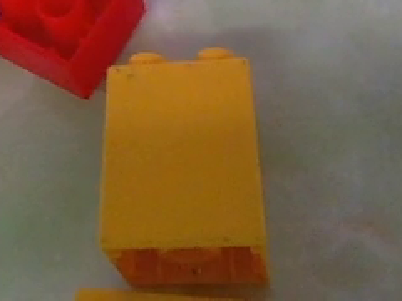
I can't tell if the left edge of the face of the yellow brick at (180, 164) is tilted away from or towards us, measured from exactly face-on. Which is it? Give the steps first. Normal (right, down, forward): (-0.11, -0.34, -0.93)
Result: Away.
